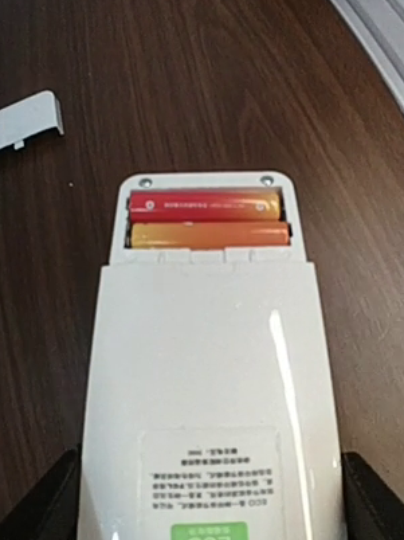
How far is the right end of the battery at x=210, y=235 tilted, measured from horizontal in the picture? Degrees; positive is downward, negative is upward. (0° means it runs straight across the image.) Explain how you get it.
Ends: right x=289, y=235; left x=130, y=236
Result: 0
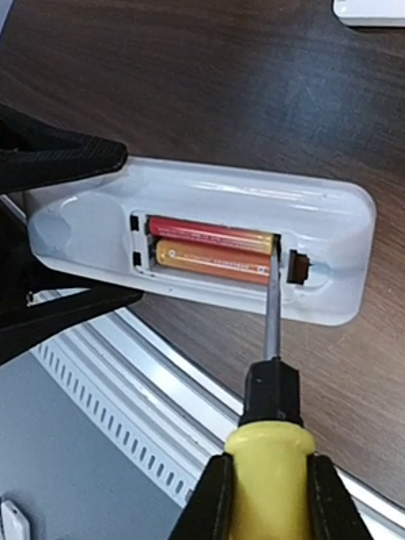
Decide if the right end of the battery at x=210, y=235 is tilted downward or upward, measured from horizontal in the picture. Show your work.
Ends: right x=272, y=244; left x=147, y=225
Result: Downward.
